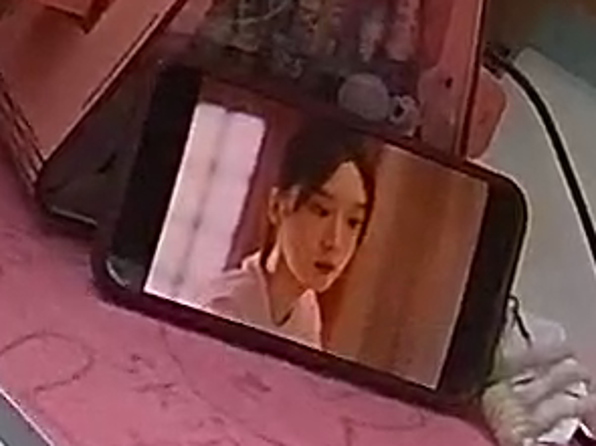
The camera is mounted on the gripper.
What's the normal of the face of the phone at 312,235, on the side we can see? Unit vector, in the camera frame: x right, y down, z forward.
(0.44, 0.02, -0.90)
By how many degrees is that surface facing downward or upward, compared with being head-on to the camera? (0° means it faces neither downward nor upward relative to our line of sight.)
2 deg down.
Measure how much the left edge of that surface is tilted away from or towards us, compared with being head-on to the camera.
26 deg towards.
